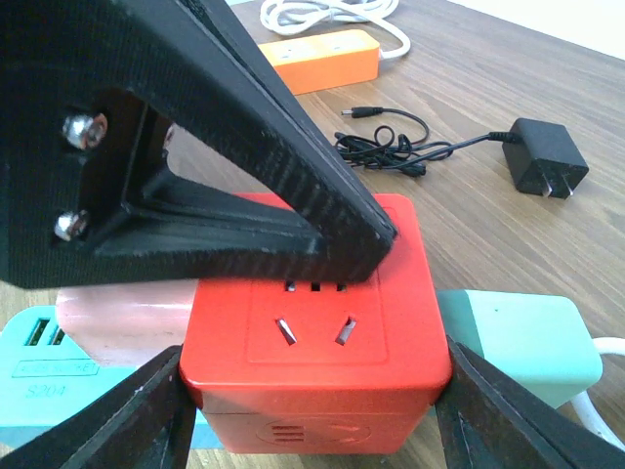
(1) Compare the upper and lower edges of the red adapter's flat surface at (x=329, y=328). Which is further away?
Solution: Upper.
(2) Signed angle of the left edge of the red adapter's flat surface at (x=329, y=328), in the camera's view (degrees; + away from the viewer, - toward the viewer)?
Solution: -4
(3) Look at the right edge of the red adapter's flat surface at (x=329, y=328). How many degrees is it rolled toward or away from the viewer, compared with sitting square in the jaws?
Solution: Away by 2 degrees.
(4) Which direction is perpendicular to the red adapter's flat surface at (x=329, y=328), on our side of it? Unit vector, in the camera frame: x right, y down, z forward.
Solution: (0.03, -0.64, -0.76)
